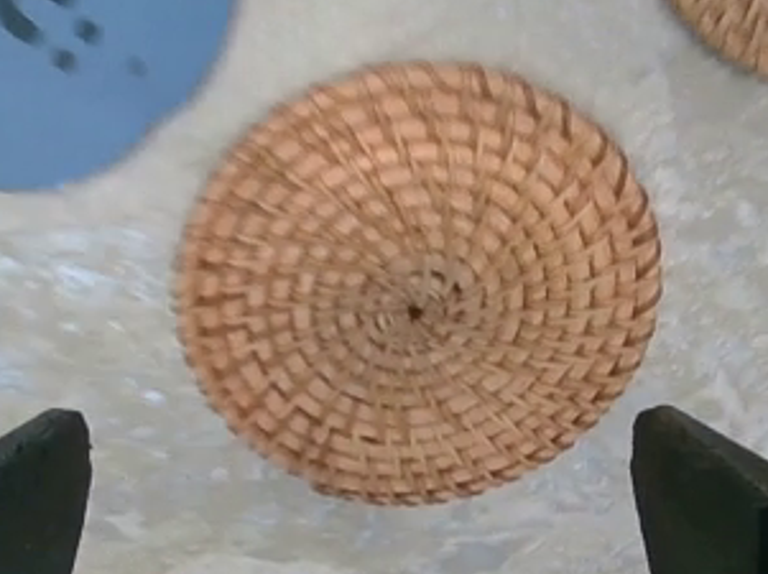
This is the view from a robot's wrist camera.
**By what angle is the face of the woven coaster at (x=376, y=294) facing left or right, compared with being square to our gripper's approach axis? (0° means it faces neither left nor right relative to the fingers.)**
3 degrees right

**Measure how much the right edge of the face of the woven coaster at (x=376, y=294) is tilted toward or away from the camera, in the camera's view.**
3 degrees away from the camera

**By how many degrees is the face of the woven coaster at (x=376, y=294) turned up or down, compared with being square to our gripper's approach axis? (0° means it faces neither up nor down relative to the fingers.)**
24 degrees up

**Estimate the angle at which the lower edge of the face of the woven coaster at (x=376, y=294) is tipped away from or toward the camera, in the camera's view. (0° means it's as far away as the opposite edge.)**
26 degrees away from the camera

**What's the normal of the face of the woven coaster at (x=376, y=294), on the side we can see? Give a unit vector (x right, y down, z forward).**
(0.06, 0.43, -0.90)

